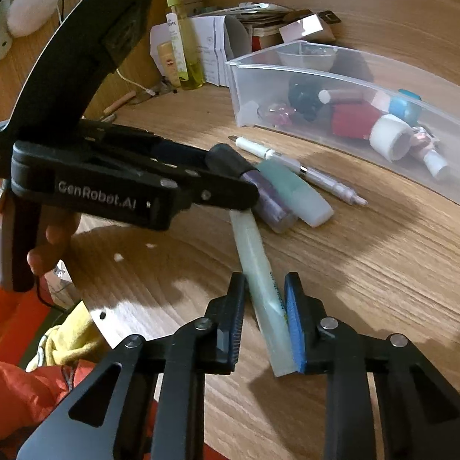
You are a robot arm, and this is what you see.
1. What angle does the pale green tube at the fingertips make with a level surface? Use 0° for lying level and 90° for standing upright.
0°.
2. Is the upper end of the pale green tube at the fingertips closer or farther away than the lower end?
Farther away.
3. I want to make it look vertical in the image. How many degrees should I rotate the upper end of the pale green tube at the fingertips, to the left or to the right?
Turn it 17° right.
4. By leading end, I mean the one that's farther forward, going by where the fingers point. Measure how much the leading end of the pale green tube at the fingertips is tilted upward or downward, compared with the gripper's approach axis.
37° up.
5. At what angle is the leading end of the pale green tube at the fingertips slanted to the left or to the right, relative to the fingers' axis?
19° left.
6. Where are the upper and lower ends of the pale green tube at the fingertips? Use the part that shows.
(238, 208) and (289, 373)
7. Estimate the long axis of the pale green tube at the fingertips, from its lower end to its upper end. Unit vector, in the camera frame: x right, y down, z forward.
[-0.19, -0.78, 0.60]
